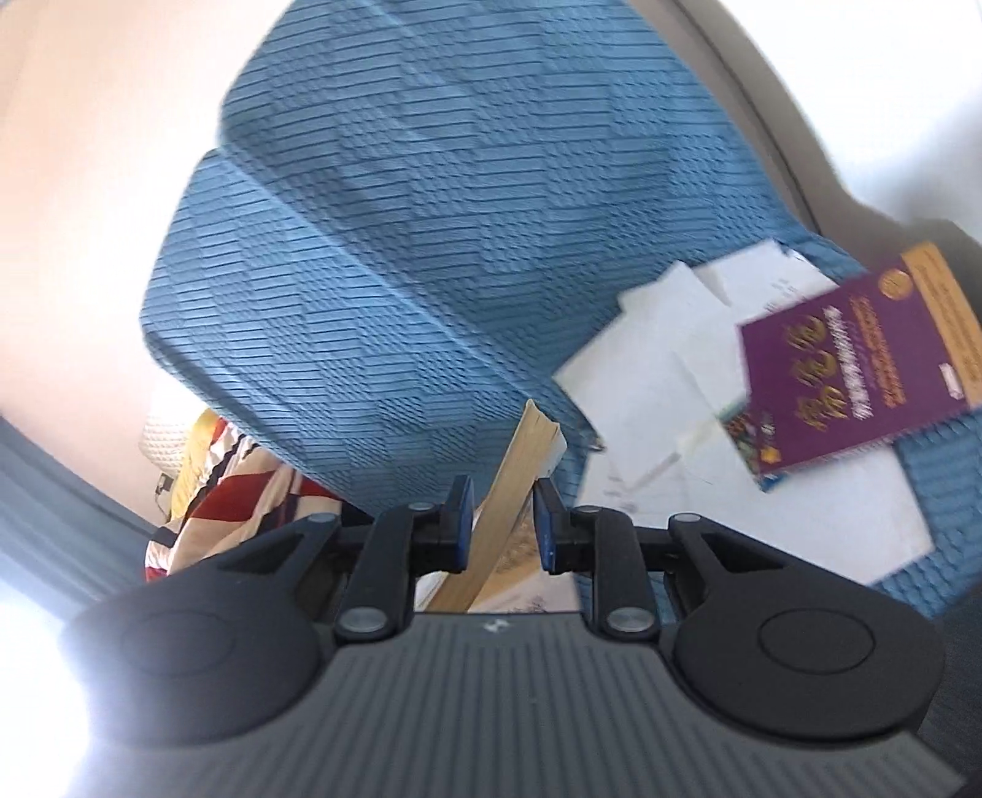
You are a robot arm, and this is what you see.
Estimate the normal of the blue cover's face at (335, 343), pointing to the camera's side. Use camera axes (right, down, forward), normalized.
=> (-0.07, 0.64, -0.76)
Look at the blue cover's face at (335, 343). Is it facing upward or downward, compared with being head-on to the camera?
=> down
